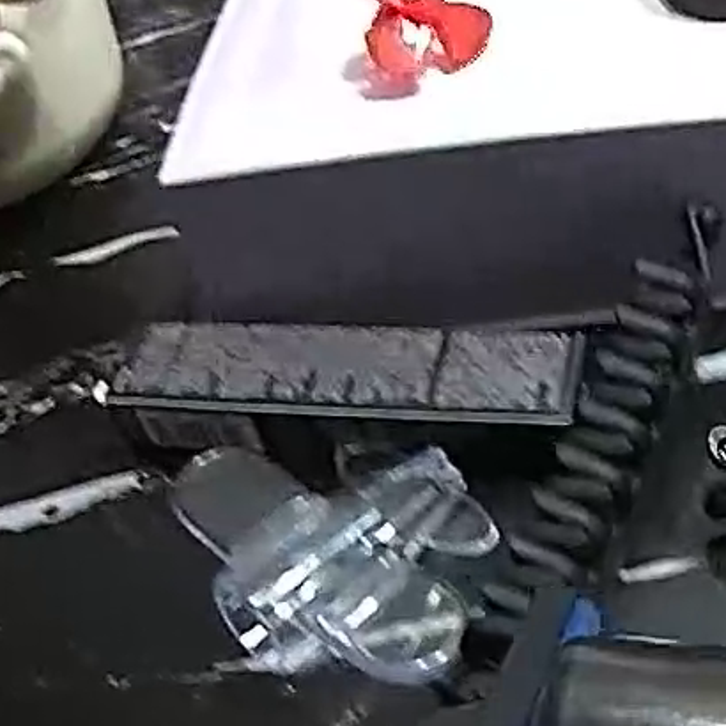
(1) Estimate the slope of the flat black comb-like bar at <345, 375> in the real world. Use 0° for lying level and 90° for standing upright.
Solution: 0 degrees
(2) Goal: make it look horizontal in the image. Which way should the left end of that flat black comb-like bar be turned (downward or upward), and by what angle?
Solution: turn it 2 degrees downward
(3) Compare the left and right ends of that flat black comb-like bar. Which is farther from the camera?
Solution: the left end
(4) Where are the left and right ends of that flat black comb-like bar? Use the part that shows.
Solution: <111, 367> and <580, 382>
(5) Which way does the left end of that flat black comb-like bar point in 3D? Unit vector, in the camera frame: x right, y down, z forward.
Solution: (-0.94, -0.02, 0.34)
